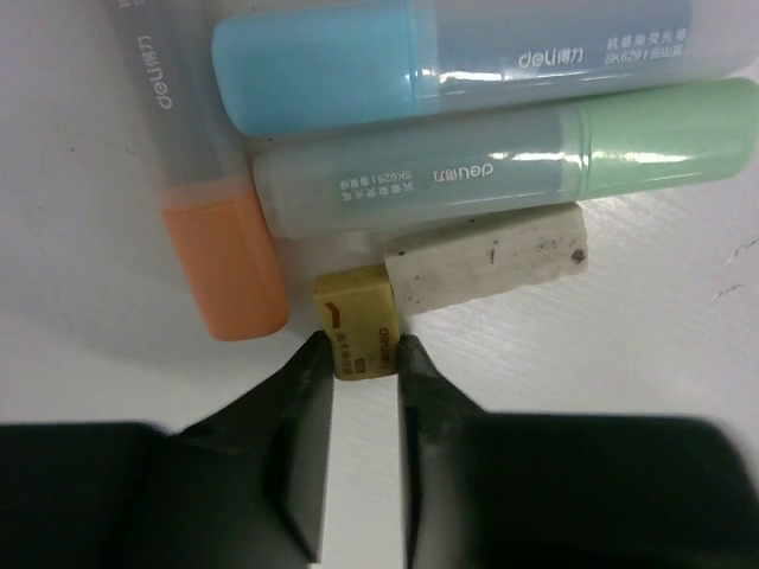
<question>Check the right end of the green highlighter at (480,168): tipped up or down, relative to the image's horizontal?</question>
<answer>Up</answer>
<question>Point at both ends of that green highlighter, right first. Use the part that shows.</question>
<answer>(758,126) and (260,202)</answer>
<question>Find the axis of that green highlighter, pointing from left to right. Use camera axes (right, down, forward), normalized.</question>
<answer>[0.99, -0.13, -0.10]</answer>
